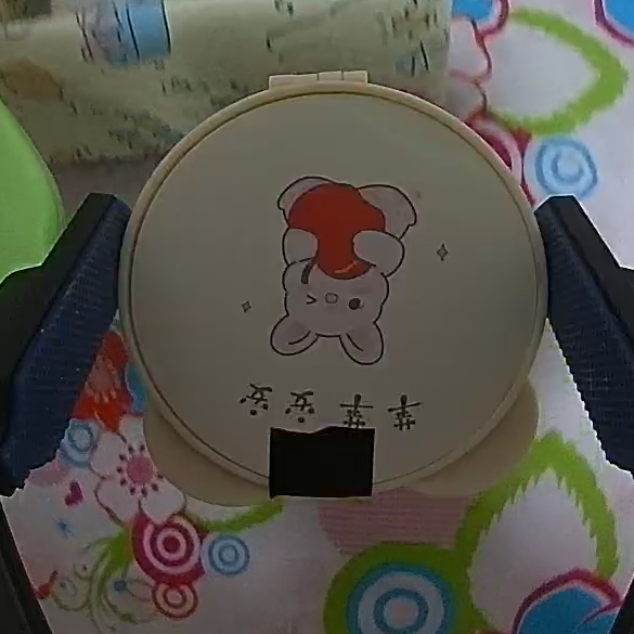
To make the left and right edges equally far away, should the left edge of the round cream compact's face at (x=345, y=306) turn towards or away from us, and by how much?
Turn it 1 degree towards us.
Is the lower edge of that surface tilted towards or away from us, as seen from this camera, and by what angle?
6 degrees away from us.
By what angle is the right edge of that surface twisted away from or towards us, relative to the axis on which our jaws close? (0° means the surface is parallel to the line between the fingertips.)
2 degrees towards us.
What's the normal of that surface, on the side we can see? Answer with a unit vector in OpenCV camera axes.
(-0.06, 0.12, -0.99)
